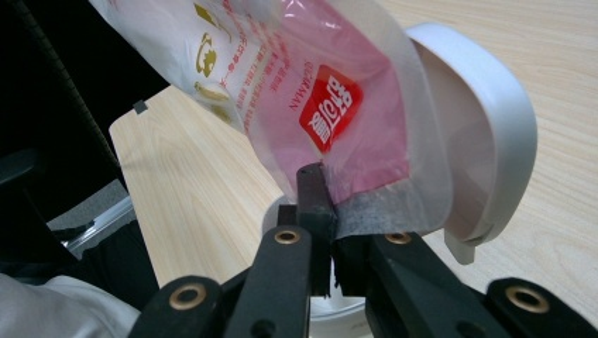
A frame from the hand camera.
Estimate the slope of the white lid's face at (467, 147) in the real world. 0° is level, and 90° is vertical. 86 deg
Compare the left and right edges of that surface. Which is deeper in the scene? left
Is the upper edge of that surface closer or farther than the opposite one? closer
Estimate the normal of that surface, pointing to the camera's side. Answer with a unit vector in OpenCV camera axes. x=-0.94, y=0.33, z=0.00
